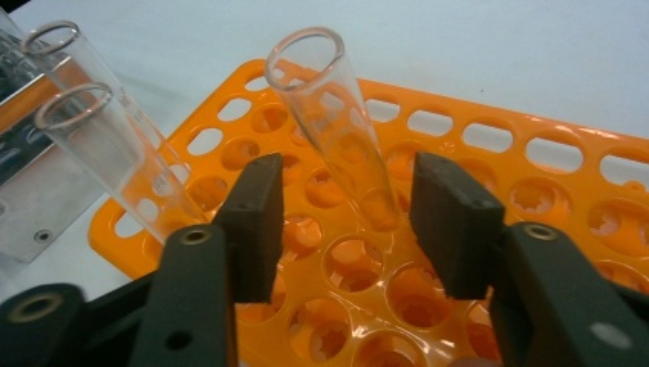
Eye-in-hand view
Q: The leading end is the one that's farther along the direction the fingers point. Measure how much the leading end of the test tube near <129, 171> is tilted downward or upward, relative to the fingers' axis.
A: Down by 57°
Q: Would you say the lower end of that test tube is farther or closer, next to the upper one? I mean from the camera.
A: Farther
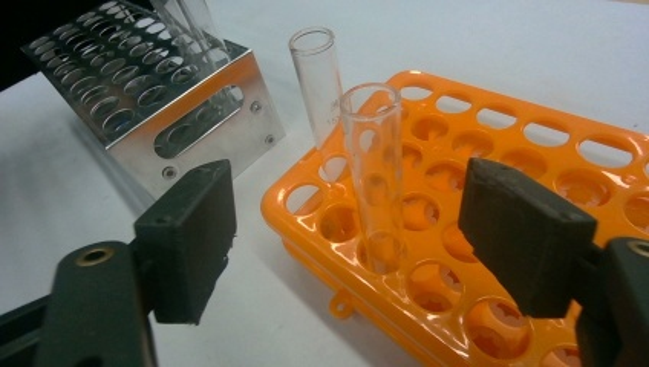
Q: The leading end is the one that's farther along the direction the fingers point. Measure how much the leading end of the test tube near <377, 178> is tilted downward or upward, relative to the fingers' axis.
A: Down by 64°
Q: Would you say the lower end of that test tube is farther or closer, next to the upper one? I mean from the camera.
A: Farther
